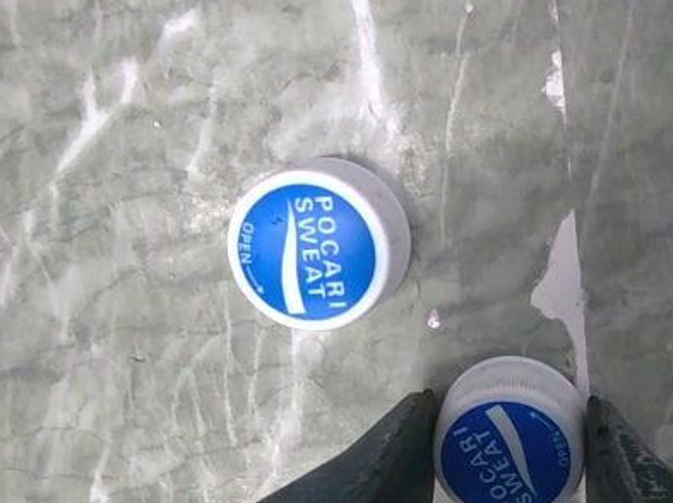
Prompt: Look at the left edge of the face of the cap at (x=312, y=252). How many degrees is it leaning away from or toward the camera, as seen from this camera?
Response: away from the camera by 18°

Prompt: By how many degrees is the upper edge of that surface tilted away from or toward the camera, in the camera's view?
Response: toward the camera by 12°

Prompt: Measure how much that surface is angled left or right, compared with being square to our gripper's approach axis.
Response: left by 1°

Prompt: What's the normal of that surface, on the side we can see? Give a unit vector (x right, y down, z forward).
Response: (-0.28, 0.19, -0.94)

